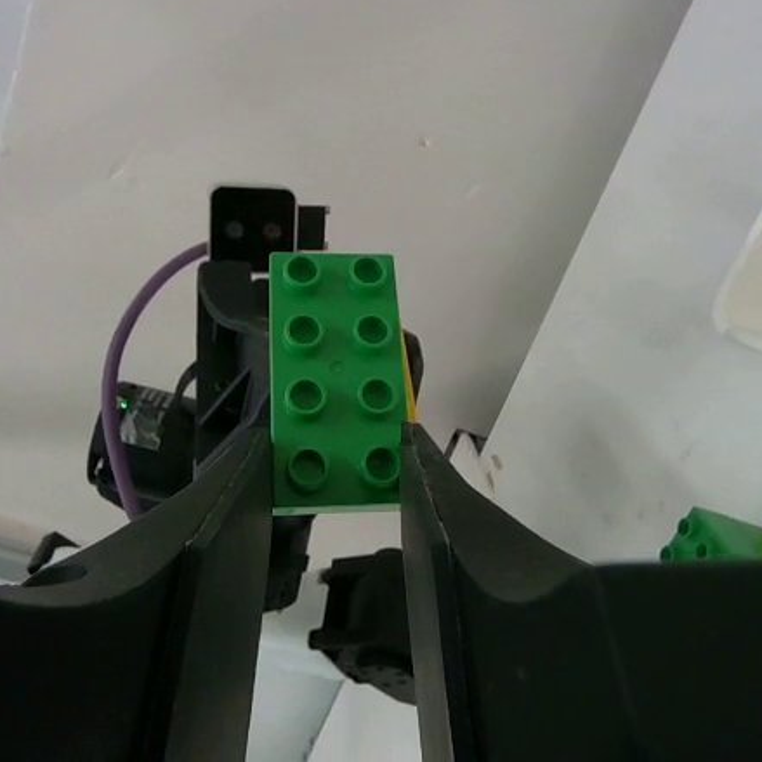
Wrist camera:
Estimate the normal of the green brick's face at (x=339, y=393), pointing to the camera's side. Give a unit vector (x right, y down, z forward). [0.04, -0.41, -0.91]
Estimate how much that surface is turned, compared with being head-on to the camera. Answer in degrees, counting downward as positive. -23
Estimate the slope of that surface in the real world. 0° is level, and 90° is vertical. 74°
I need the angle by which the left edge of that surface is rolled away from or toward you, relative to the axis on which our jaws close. toward by 2°
